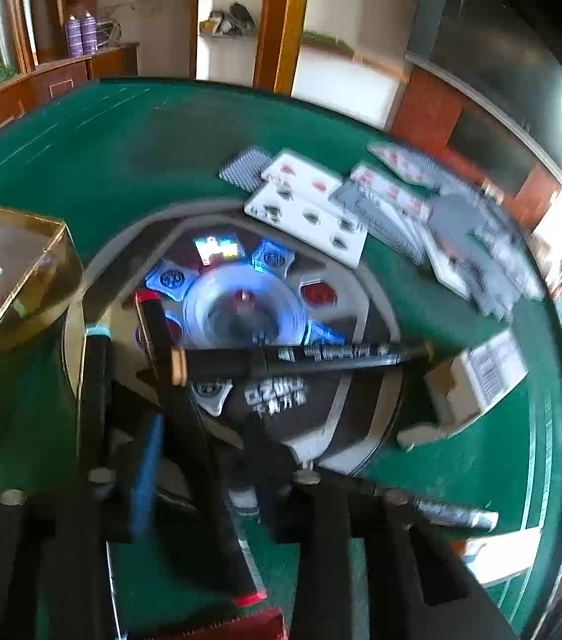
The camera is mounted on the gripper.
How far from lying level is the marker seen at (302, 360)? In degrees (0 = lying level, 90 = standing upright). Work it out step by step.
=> Ends: right (432, 351); left (169, 367)
Axis, left to right (right, down, forward): (0.91, -0.01, 0.41)
Up: (0.25, -0.51, -0.82)
Result: 6°.
